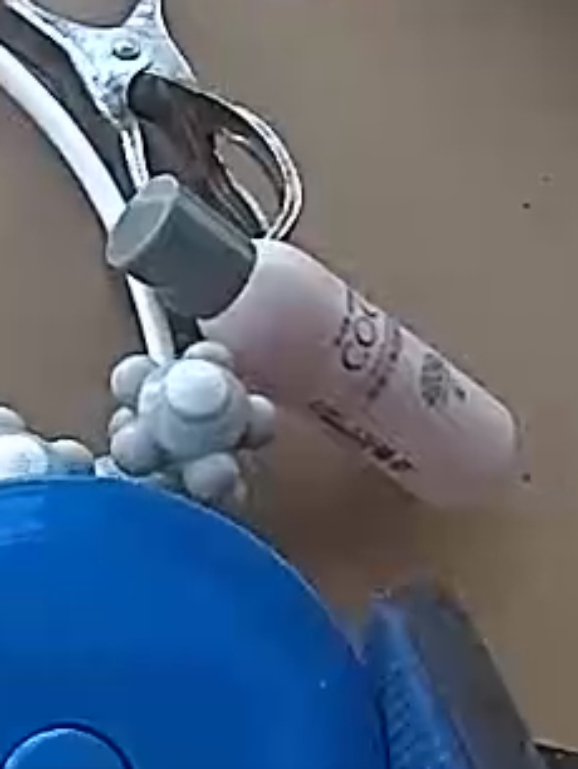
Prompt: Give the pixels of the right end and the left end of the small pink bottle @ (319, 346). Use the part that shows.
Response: (511, 491) and (126, 202)

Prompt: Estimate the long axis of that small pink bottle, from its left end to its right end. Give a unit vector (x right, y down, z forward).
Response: x=0.70, y=0.51, z=0.49

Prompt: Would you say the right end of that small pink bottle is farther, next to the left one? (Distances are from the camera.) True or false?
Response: True.

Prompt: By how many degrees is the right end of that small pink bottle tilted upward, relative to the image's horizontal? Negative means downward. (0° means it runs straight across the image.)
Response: -37

